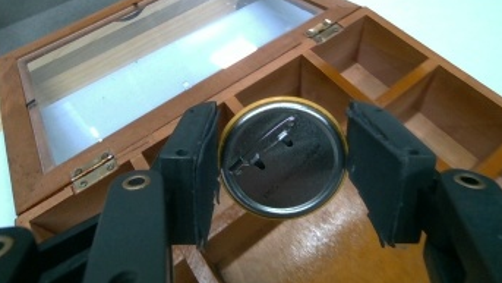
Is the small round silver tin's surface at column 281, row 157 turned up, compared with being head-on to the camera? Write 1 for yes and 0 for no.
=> 0
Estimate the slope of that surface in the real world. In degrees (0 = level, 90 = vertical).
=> 39°
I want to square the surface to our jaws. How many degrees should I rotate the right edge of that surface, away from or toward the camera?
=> Turn it away from the camera by 2°
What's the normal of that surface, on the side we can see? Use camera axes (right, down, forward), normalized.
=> [-0.03, 0.18, -0.98]
